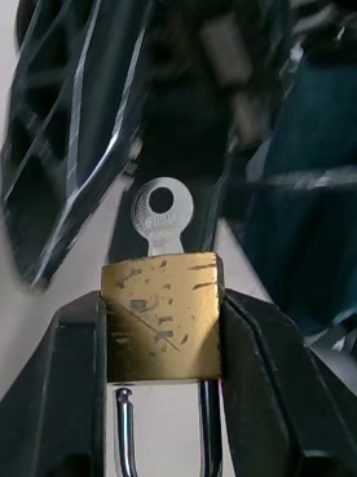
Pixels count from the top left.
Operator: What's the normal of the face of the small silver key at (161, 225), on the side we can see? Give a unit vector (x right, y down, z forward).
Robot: [0.08, -0.25, -0.97]
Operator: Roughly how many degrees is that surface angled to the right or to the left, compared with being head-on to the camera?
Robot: Right by 3°.
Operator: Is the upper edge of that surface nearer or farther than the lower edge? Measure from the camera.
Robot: Farther.
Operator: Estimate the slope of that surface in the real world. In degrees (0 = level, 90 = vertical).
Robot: 36°.
